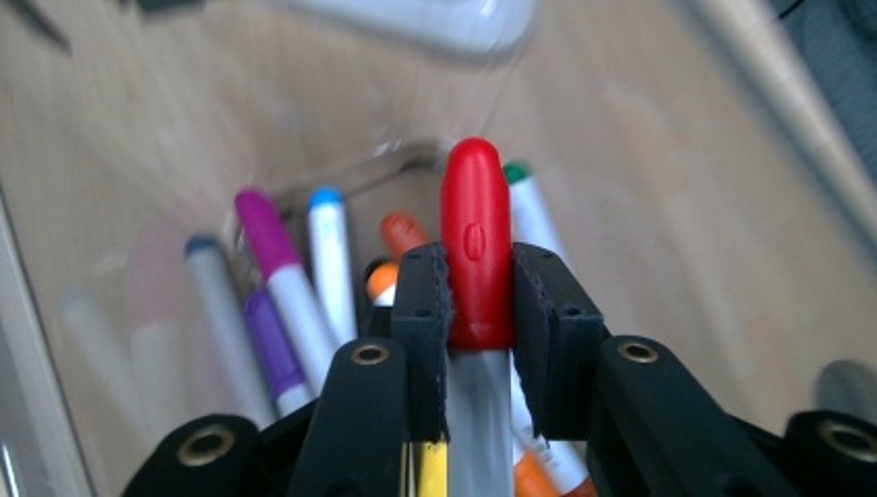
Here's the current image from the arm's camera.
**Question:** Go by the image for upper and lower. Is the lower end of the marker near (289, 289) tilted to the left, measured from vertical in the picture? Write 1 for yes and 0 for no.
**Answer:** 0

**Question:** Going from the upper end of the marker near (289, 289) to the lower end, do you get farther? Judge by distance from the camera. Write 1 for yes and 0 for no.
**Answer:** 0

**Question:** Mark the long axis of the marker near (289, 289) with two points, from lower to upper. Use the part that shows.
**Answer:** (333, 386) and (245, 189)

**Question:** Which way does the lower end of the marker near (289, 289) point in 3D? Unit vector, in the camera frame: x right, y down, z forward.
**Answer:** (0.48, 0.81, -0.33)

